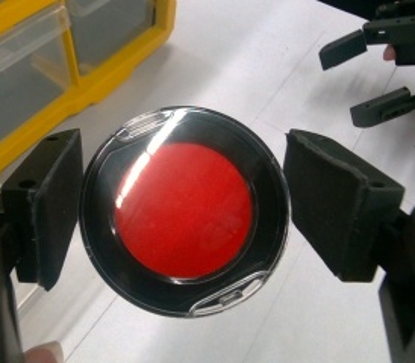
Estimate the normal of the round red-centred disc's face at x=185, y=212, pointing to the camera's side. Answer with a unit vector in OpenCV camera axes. [0.17, -0.20, -0.97]
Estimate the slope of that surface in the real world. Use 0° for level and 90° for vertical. 20 degrees
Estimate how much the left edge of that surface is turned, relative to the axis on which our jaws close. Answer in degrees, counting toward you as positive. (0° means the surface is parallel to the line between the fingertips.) 2
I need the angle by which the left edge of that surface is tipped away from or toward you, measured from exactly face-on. Toward by 6 degrees
